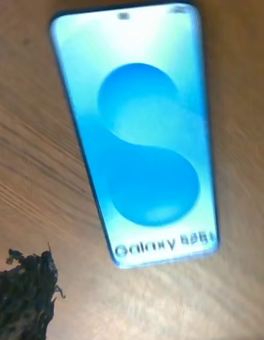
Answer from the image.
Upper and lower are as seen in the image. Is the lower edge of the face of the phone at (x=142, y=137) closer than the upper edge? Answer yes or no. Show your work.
Normal (right, down, forward): x=-0.05, y=0.39, z=-0.92
Result: no
